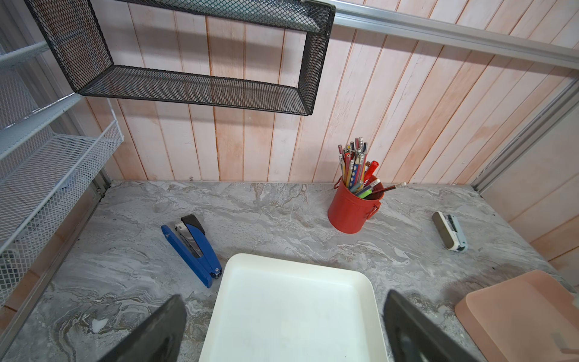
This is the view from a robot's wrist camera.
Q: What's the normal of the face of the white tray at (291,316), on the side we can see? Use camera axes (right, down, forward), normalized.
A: x=0.15, y=-0.72, z=-0.68
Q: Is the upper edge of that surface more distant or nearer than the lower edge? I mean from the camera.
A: More distant
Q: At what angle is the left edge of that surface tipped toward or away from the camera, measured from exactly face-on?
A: Toward by 10 deg
